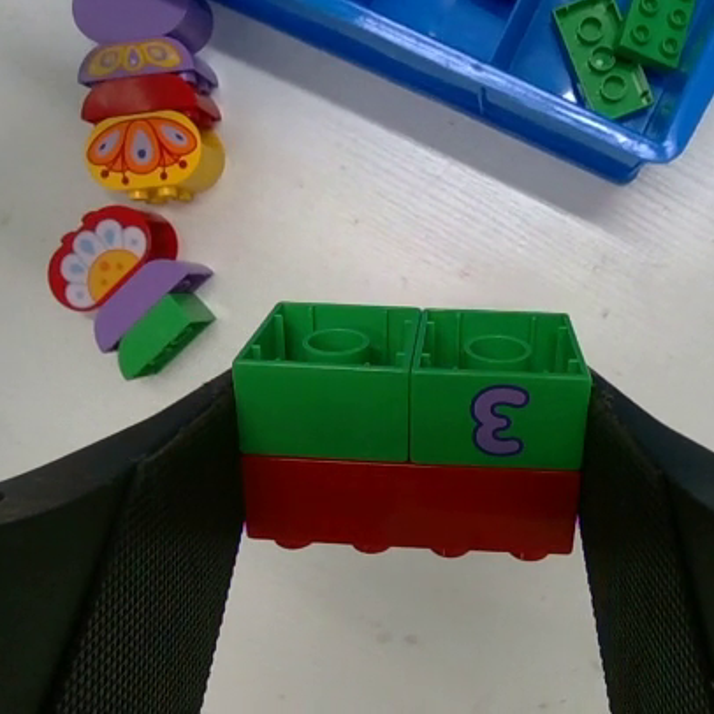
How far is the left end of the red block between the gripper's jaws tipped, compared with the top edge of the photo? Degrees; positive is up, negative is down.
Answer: 3
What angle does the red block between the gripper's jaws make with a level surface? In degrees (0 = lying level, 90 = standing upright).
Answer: 3 deg
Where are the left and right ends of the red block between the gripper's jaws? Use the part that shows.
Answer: [238, 499] and [579, 515]
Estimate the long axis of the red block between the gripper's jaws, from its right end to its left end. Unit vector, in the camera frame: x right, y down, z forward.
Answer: [-0.99, -0.05, 0.14]
